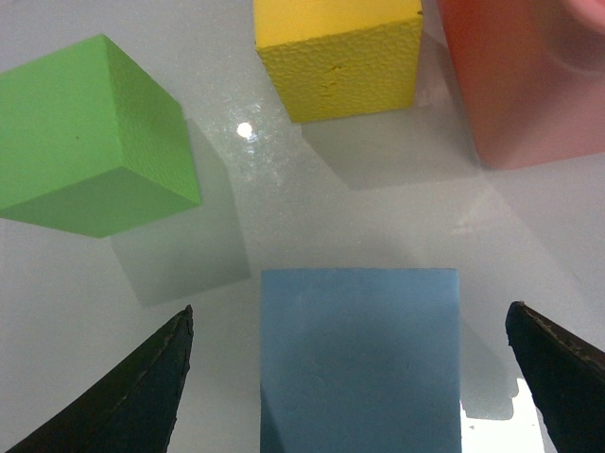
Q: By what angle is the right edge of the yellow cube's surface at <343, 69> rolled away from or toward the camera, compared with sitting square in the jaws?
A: Away by 3 degrees
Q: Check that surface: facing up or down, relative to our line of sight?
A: Down
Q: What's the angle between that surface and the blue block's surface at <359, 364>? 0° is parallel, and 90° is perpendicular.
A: 89 degrees
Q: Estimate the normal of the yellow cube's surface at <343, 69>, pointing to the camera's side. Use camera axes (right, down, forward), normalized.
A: (0.04, 0.98, -0.21)
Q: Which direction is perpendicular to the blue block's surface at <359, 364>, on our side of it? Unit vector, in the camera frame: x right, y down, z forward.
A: (-0.15, -0.18, -0.97)
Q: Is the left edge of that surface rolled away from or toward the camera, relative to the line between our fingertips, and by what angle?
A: Away by 9 degrees
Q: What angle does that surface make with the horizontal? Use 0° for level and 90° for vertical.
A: 3 degrees
